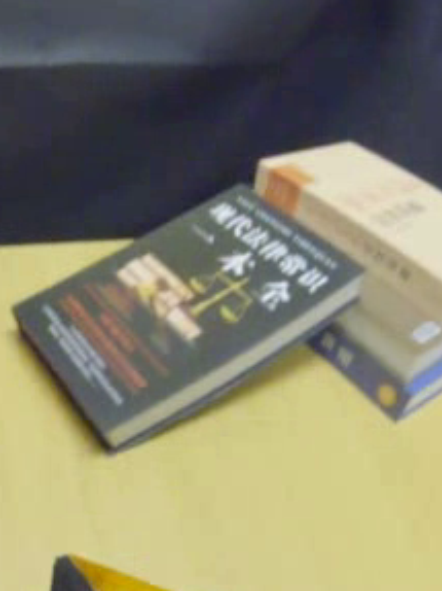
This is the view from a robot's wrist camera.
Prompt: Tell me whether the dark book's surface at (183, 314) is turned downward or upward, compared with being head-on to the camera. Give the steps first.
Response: Normal (right, down, forward): [-0.05, -0.66, -0.75]
Result: up

